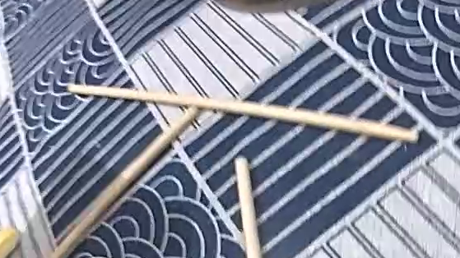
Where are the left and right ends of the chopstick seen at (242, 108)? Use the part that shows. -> (66, 88) and (418, 138)
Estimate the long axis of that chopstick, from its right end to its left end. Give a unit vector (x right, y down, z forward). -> x=-0.79, y=-0.14, z=0.60
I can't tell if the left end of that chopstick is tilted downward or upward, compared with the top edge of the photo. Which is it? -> up
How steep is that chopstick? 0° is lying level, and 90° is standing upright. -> 0°
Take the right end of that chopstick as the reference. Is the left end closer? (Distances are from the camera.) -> no
